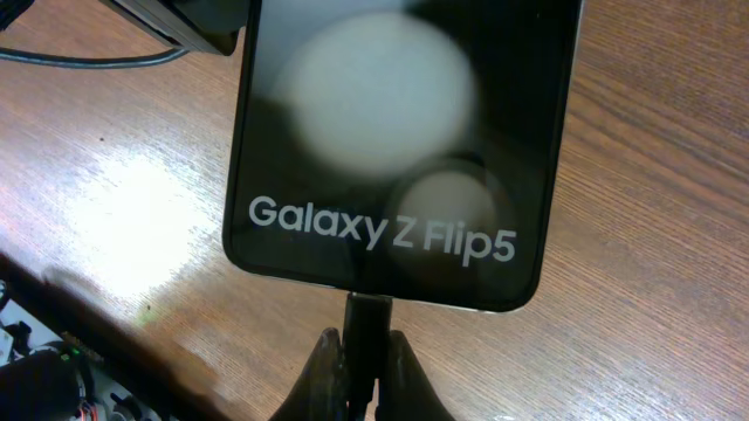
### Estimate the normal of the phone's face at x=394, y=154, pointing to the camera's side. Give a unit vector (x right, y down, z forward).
(-0.07, 0.04, -1.00)

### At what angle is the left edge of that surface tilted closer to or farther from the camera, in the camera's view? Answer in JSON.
{"direction": "farther", "degrees": 1}

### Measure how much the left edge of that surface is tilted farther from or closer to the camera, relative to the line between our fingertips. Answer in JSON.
{"direction": "farther", "degrees": 4}

